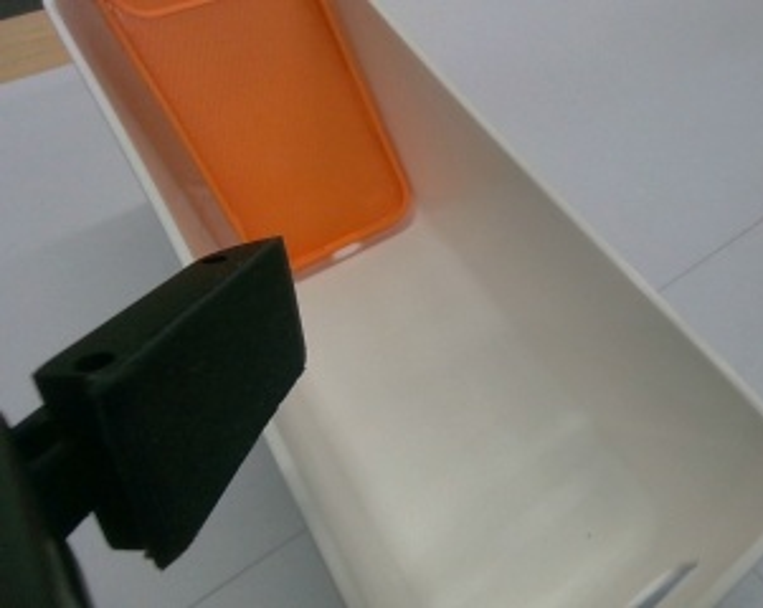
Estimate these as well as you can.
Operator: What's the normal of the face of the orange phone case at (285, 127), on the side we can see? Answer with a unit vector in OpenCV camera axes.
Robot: (0.19, 0.26, -0.95)
